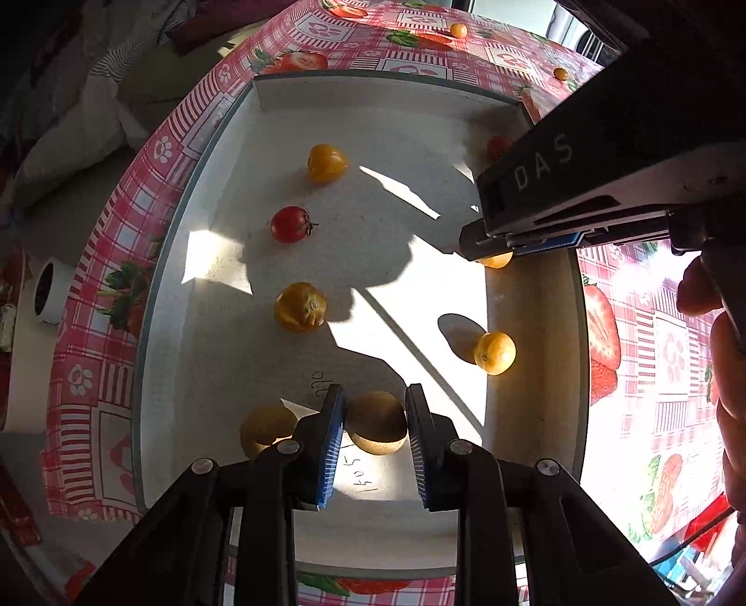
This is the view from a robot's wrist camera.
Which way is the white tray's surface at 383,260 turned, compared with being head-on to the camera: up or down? up
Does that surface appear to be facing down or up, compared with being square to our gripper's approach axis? up
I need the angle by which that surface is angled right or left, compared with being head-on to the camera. right by 3°
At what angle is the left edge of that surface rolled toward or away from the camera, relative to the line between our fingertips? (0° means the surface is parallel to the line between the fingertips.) toward the camera by 1°
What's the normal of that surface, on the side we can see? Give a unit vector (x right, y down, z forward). [0.02, -0.29, -0.96]
